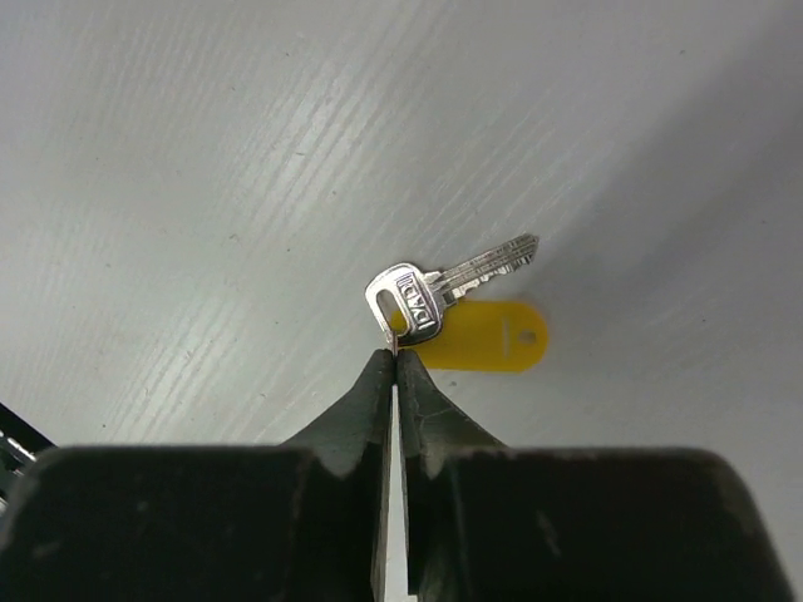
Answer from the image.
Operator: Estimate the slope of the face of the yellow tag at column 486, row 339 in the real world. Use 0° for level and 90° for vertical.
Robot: 4°
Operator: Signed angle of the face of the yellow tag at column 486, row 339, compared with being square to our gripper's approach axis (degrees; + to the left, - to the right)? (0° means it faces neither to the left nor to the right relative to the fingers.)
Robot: 15
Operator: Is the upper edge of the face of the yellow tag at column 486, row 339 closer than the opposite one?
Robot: yep
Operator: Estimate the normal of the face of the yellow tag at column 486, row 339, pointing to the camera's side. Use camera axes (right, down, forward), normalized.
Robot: x=-0.21, y=0.31, z=-0.93
